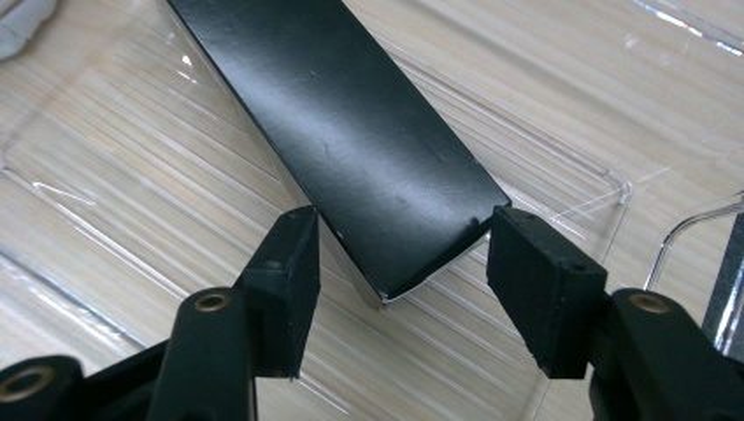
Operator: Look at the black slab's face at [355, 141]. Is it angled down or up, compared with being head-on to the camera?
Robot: Up.
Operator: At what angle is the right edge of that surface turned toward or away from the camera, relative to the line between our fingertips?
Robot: Away from the camera by 3°.
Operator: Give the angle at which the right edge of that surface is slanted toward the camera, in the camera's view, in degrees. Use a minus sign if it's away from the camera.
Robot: -1
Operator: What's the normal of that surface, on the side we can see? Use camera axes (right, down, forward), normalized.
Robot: [0.06, -0.26, -0.96]
